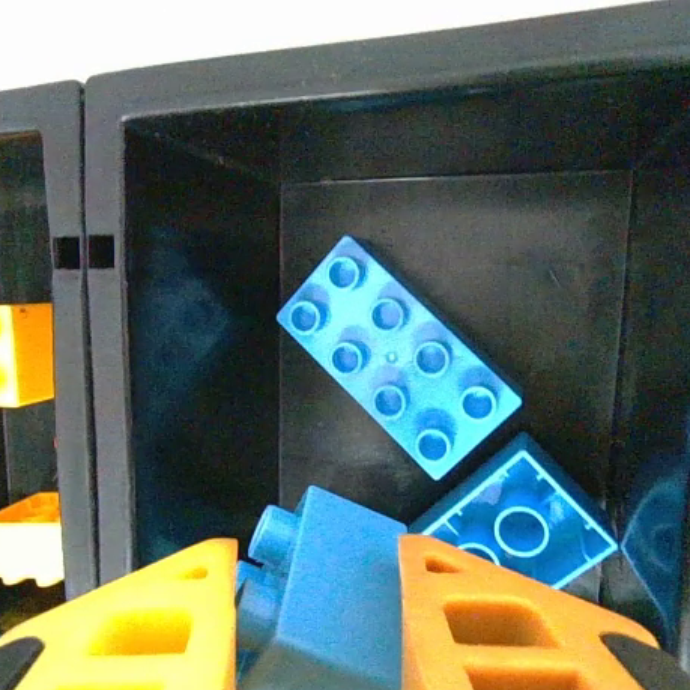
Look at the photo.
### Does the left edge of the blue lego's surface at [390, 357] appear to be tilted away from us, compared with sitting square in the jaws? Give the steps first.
Normal (right, down, forward): x=-0.24, y=0.07, z=-0.97
Line between the fingertips: x=1.00, y=-0.01, z=0.05
Result: yes

